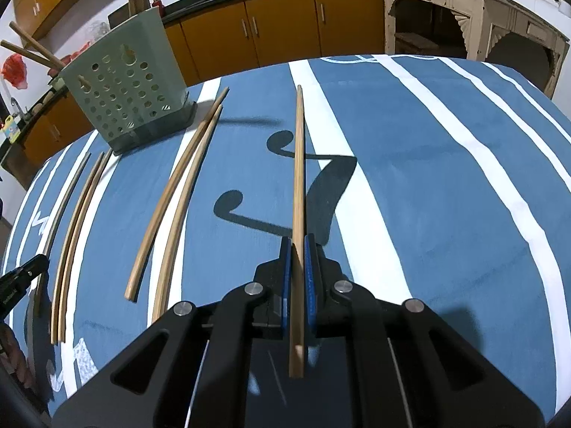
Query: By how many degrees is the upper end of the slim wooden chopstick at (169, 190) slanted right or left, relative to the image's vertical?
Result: 25° right
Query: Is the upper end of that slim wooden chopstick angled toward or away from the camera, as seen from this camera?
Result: away
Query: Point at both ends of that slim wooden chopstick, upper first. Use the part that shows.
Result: (228, 87) and (128, 300)
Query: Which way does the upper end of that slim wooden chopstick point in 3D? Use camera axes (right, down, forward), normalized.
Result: x=0.12, y=-0.85, z=0.51
